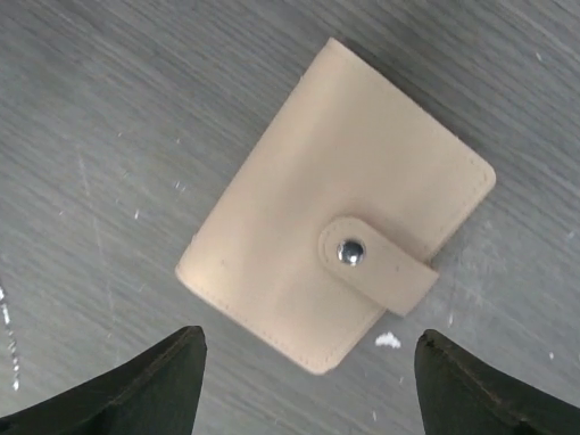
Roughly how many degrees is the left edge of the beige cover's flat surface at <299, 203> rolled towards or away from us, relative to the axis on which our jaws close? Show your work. Normal (right, down, forward): (-0.12, 0.19, -0.97)
Line between the fingertips: (1.00, 0.00, -0.05)
Result: 4 deg away from us
